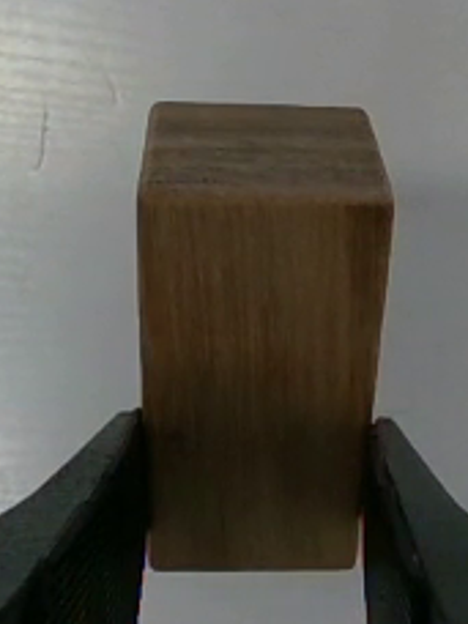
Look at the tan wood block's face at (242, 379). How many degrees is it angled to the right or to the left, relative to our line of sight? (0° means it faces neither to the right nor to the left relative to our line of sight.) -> 2° left
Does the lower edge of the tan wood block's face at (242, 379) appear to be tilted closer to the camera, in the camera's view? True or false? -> false
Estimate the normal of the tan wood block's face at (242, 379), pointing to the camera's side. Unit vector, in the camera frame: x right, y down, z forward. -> (-0.04, 0.49, -0.87)
